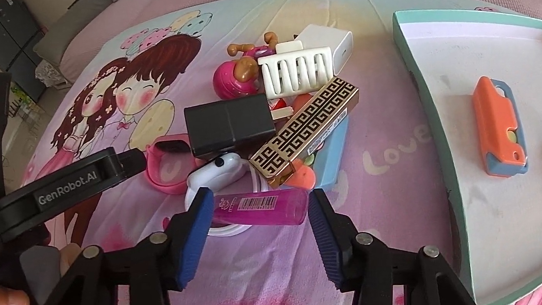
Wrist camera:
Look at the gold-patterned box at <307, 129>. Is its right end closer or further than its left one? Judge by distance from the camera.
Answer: further
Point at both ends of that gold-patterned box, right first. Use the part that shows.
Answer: <352, 83> and <260, 174>
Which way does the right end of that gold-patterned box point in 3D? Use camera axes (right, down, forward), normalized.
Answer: (0.72, -0.68, 0.14)
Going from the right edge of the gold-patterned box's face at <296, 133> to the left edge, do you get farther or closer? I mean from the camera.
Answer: farther
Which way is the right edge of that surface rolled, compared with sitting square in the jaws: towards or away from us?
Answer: towards us
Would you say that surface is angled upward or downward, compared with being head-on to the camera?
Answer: upward
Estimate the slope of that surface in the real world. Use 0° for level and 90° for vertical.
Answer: 0 degrees
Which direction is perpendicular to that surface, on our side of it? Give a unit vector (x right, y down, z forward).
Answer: (-0.27, -0.45, -0.85)
